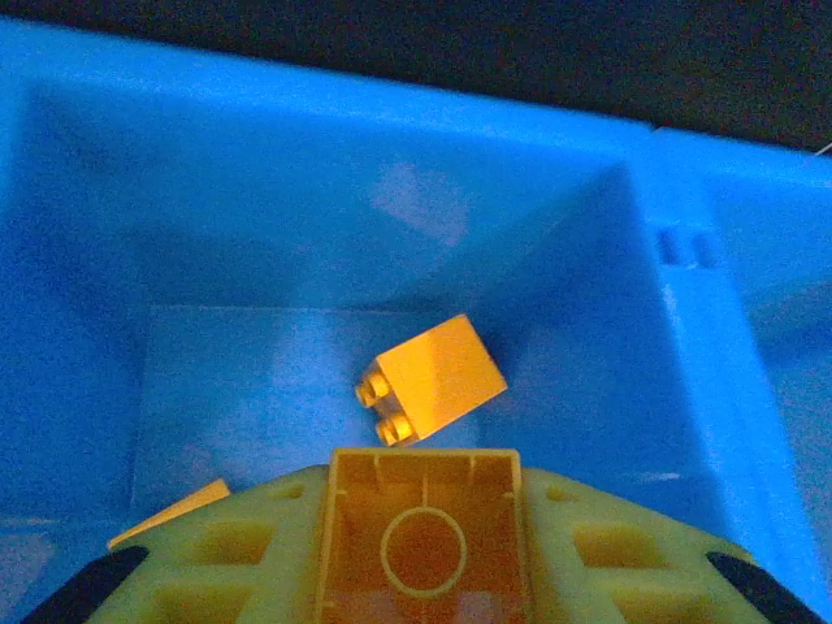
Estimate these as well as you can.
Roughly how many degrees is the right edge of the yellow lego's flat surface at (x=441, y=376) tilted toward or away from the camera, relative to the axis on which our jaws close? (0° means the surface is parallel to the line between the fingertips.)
Away from the camera by 19°.
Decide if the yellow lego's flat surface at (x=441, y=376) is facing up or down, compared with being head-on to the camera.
Up.
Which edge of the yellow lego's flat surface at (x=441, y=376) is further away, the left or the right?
The right edge.
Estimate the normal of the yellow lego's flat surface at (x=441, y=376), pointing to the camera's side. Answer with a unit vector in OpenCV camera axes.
x=0.30, y=-0.33, z=-0.90
